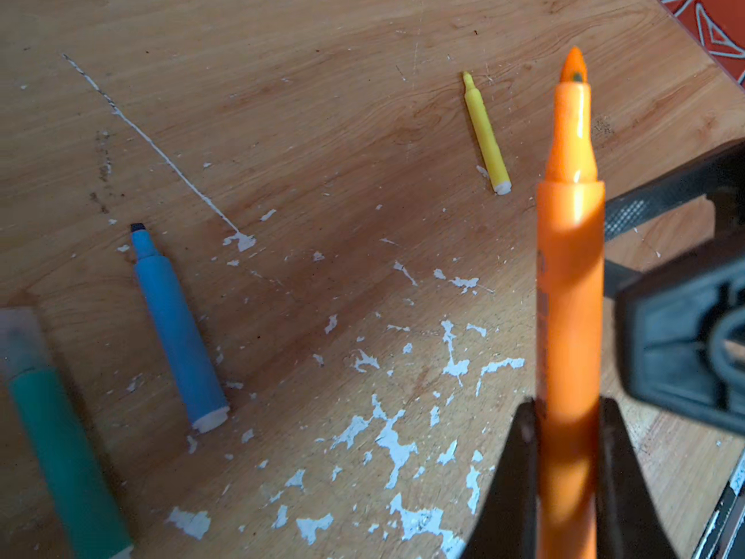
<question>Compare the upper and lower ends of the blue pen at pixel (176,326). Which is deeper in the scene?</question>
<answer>The upper end</answer>
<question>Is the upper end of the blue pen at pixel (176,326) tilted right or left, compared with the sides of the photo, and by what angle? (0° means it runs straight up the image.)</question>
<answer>21° left</answer>
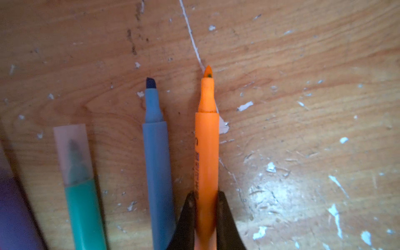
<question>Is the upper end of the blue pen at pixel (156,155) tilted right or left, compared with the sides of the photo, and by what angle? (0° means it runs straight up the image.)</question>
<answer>5° left</answer>
